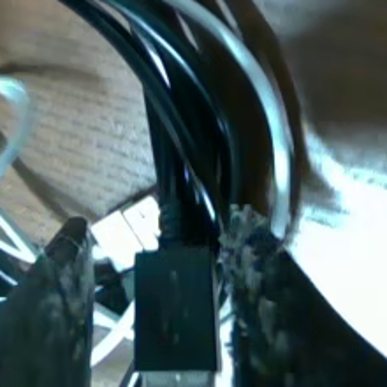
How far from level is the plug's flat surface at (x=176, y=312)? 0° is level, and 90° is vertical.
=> 45°.
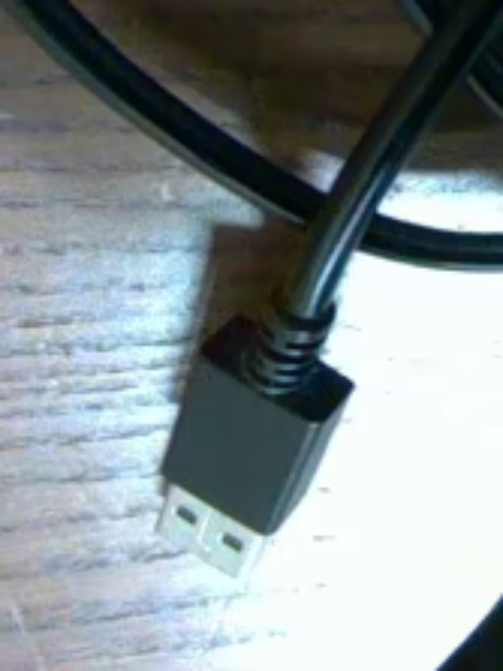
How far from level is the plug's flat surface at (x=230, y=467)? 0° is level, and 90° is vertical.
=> 26°.
